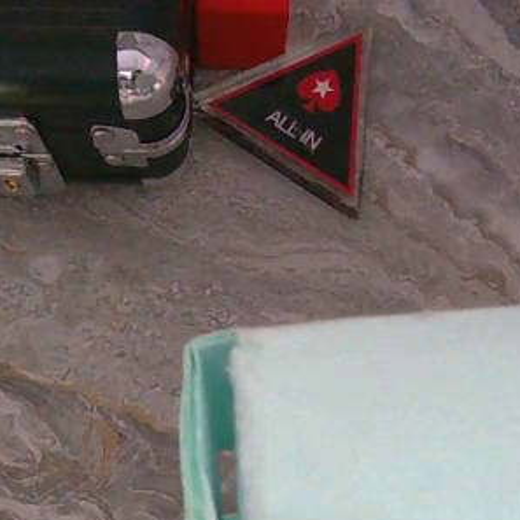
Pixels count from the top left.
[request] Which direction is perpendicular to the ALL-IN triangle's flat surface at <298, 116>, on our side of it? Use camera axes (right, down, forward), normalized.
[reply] [0.04, -0.33, -0.94]
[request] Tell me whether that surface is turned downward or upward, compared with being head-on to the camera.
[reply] Up.
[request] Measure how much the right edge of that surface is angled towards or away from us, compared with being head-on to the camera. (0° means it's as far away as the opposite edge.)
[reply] Away by 5°.
